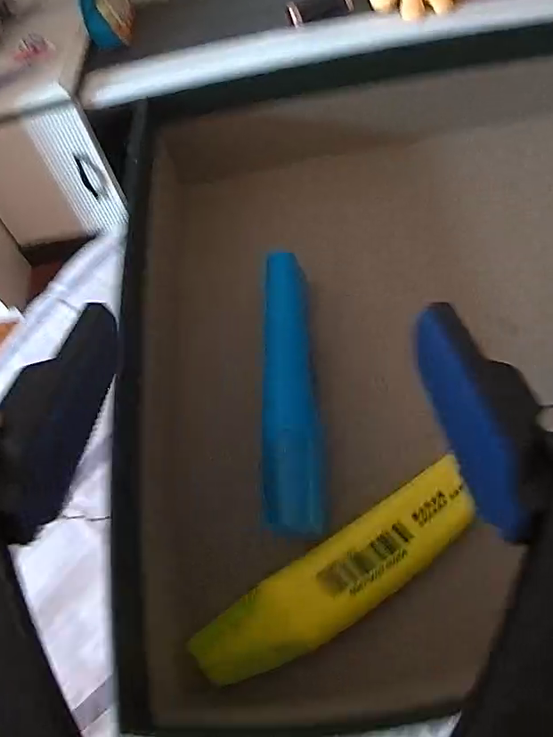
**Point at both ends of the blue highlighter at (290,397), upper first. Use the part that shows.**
(282,250) and (297,541)

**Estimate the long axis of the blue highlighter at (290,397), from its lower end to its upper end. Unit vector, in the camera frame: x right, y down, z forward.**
x=-0.03, y=-0.88, z=0.47

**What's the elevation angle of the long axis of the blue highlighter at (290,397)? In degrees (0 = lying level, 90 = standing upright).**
2 degrees

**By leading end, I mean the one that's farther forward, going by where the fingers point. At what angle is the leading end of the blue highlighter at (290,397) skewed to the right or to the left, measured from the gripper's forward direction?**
Left by 1 degree

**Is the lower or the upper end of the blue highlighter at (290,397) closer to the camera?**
Lower

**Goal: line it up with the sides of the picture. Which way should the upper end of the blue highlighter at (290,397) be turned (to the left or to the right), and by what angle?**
Turn it right by 3 degrees

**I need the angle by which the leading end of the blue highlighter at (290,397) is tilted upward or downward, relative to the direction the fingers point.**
Up by 26 degrees

